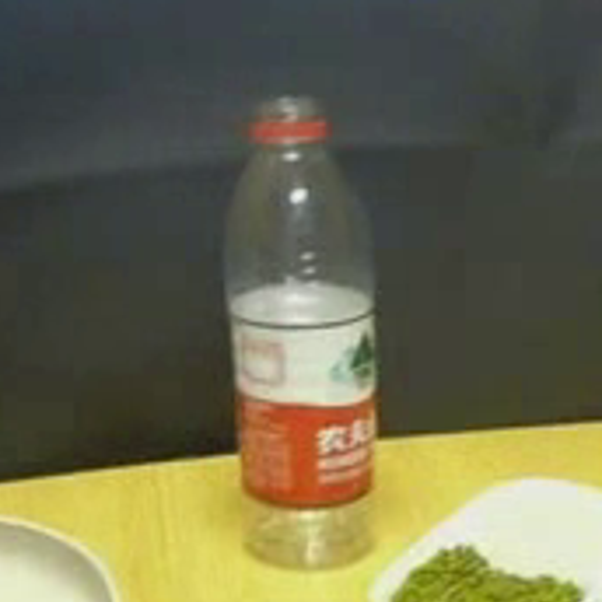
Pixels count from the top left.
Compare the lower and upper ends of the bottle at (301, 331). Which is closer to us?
upper
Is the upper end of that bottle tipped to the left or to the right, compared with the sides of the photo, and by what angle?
left by 3 degrees
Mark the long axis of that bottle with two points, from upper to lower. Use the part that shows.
(283, 99) and (310, 565)
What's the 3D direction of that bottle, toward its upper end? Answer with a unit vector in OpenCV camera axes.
[-0.04, -0.99, -0.10]
